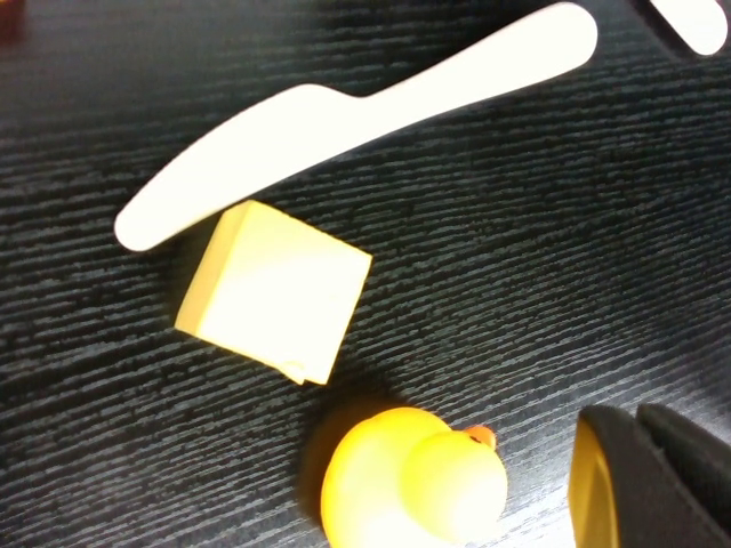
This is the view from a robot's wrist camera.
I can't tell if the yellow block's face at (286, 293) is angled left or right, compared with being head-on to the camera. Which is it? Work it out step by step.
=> Normal (right, down, forward): [0.41, -0.06, -0.91]
Result: Right.
